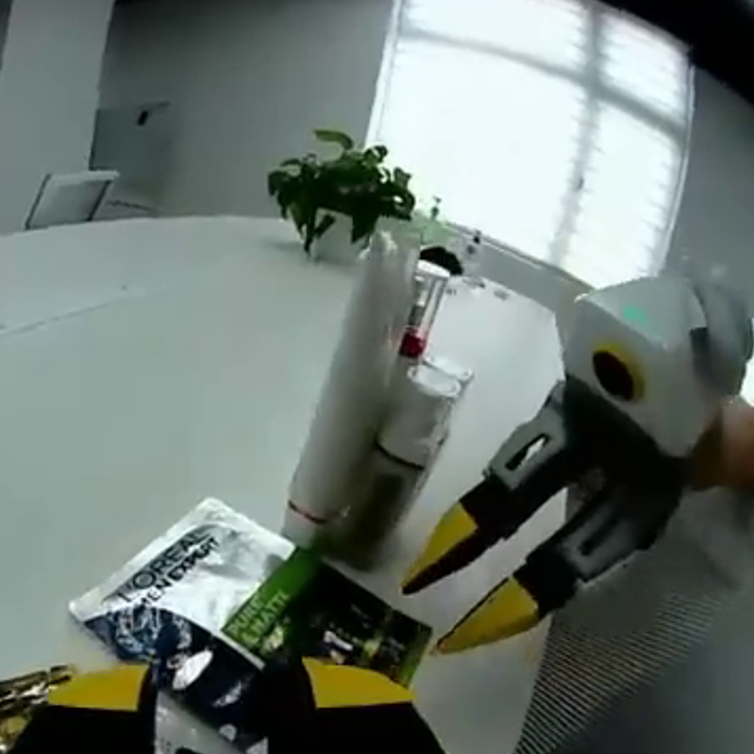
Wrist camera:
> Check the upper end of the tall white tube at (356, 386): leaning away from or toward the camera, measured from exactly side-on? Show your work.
Ends: upper (399, 225); lower (303, 545)
Axis, lower to upper (right, down, forward): x=0.29, y=-0.87, z=-0.41
Result: toward the camera
